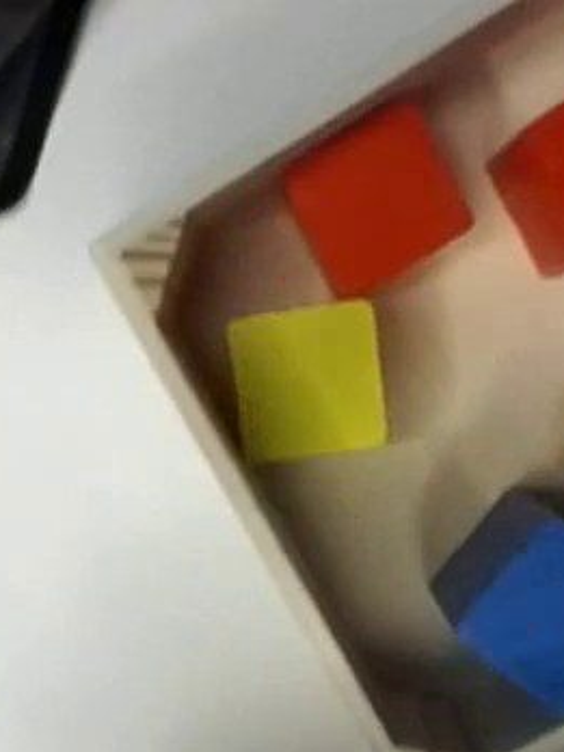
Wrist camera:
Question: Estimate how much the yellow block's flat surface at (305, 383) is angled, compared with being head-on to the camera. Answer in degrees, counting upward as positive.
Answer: -6

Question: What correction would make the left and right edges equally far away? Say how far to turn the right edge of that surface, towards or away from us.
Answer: turn it 4 degrees away from us

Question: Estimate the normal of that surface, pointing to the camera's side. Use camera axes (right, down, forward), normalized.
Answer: [-0.08, 0.10, -0.99]

